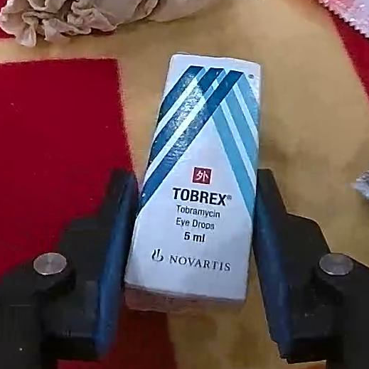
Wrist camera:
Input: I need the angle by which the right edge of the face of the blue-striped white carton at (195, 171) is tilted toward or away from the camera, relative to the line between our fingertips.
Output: 2 degrees away from the camera
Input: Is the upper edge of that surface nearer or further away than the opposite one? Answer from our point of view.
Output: further away
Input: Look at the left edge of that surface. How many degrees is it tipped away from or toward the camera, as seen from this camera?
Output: 4 degrees toward the camera
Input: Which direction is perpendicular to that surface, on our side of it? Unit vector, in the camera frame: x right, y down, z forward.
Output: x=0.04, y=-0.41, z=-0.91
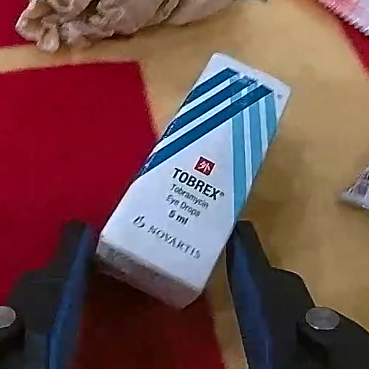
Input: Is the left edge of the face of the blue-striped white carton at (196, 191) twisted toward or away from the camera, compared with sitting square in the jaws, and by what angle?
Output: 6 degrees toward the camera
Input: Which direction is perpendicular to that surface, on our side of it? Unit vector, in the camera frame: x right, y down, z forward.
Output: x=0.16, y=-0.39, z=-0.91
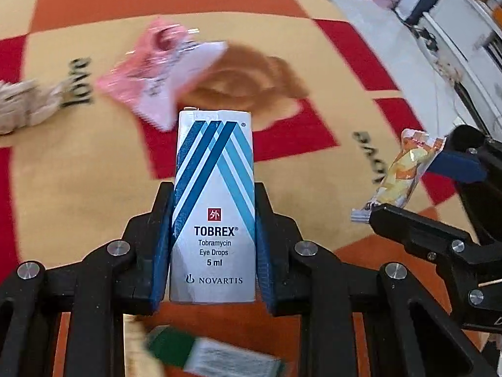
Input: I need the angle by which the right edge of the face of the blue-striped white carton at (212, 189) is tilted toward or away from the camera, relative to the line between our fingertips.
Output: 1 degree away from the camera
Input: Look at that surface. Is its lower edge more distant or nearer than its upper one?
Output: nearer
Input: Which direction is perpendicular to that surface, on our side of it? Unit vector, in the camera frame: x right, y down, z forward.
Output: x=0.16, y=-0.22, z=-0.96
